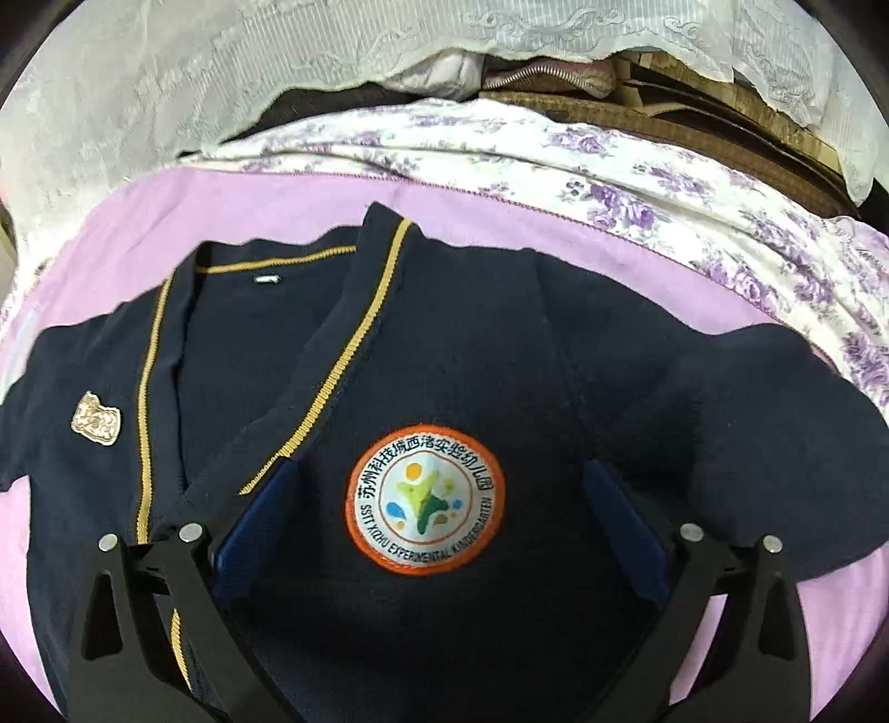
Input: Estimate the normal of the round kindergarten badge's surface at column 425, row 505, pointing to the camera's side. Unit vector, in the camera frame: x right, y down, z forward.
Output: (-0.09, -0.45, -0.89)
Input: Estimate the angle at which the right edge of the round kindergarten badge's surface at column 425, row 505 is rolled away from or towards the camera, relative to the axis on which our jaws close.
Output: 7° towards.
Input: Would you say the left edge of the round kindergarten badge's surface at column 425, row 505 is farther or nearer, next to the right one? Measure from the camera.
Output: Farther.
